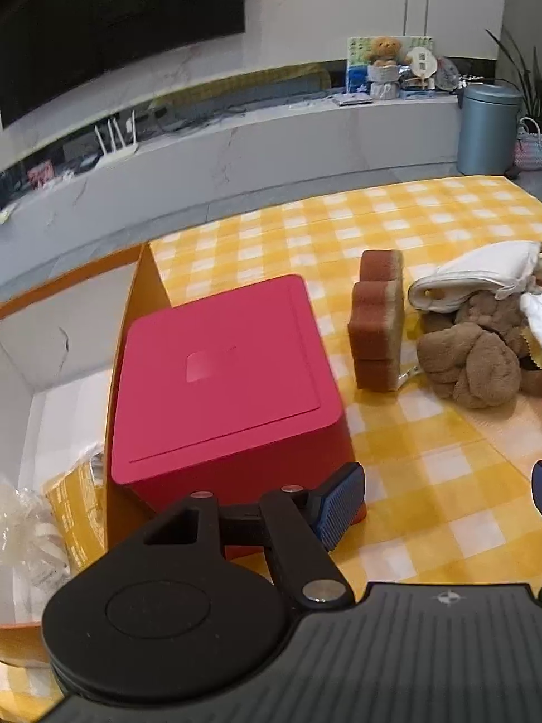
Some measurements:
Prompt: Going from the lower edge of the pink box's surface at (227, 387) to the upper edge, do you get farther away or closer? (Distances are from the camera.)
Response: farther away

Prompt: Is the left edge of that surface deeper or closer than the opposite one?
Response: deeper

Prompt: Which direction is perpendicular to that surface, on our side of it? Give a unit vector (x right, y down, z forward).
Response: [-0.23, -0.69, -0.69]

